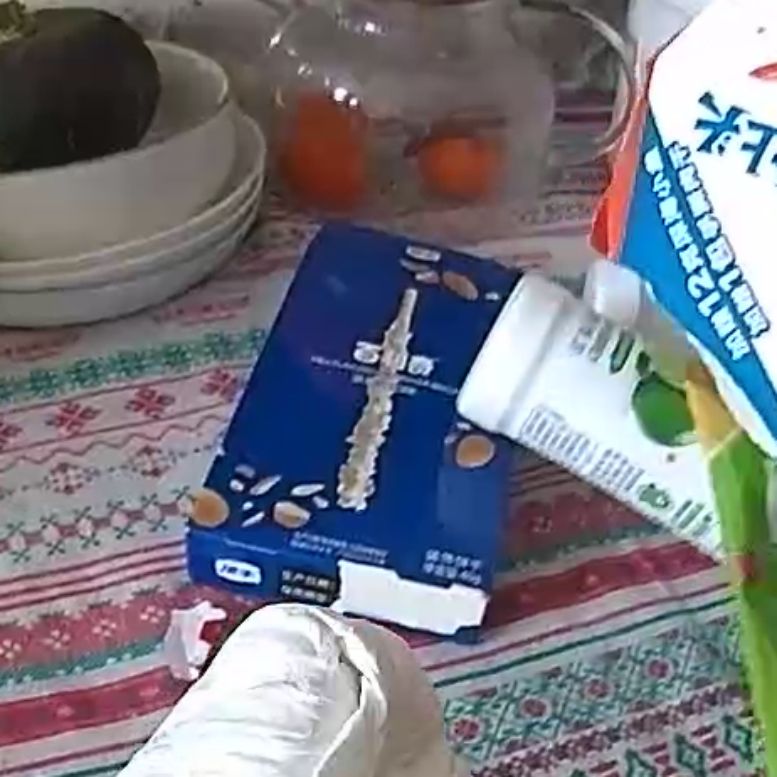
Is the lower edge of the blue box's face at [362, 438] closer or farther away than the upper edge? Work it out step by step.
Normal (right, down, forward): [0.12, -0.76, -0.64]
Result: Closer.

